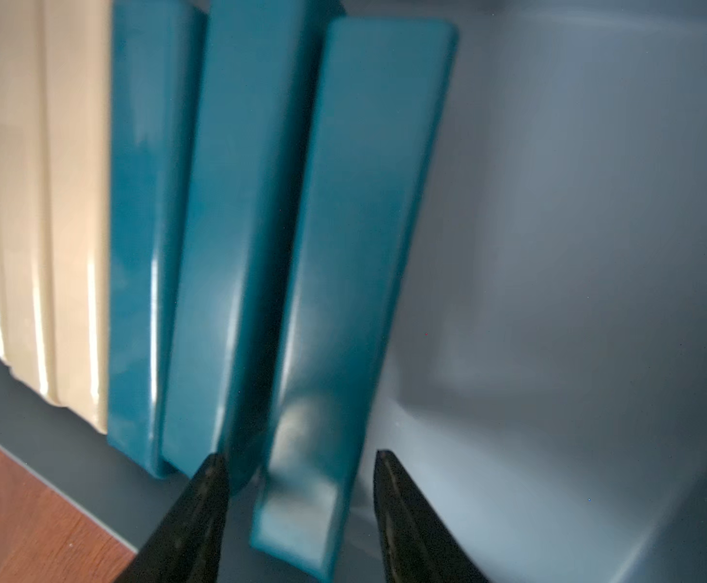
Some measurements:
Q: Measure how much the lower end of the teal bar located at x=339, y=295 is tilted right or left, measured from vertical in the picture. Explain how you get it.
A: Ends: lower x=296, y=576; upper x=382, y=16
Result: left by 9°
